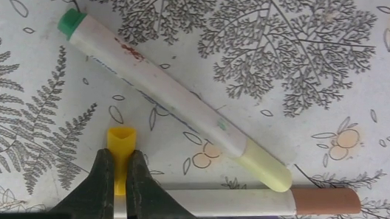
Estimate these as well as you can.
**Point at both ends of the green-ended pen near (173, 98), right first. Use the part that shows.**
(291, 186) and (63, 16)

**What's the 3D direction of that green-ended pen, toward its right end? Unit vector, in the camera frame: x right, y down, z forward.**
(0.73, 0.56, 0.38)

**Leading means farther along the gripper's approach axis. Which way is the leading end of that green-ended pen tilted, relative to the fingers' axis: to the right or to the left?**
Left

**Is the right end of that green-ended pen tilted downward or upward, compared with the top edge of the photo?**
Down

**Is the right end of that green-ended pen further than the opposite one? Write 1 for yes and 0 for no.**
1

